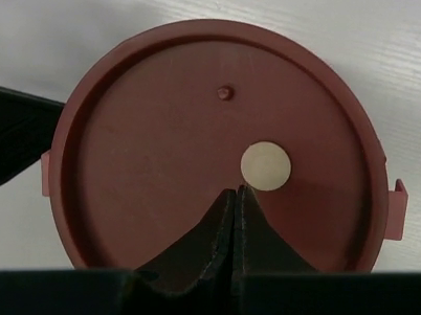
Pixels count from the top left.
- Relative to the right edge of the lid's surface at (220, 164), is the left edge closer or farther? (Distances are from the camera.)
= farther
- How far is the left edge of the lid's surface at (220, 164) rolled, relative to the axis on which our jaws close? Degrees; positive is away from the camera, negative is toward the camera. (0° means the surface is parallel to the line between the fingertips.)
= 11
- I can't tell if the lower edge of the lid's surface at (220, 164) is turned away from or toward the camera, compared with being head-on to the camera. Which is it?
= away
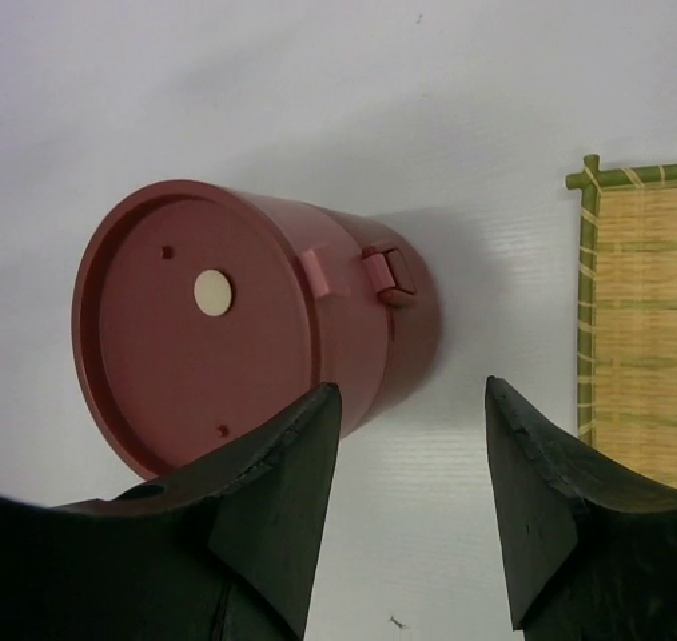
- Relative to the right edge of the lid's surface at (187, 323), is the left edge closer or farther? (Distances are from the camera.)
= farther
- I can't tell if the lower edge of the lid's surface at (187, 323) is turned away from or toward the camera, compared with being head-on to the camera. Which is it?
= away
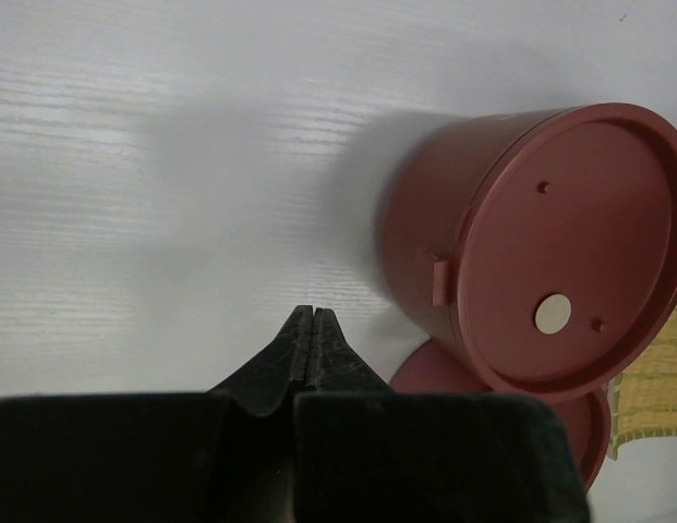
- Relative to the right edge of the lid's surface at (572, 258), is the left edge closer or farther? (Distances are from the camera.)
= closer
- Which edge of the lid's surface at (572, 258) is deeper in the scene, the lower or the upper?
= lower
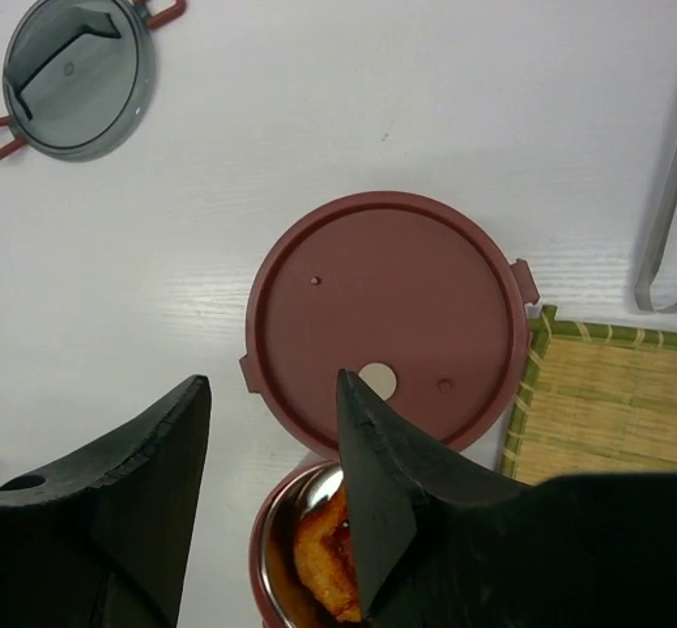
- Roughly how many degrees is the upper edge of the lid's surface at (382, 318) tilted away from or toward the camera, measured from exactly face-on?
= toward by 1 degree
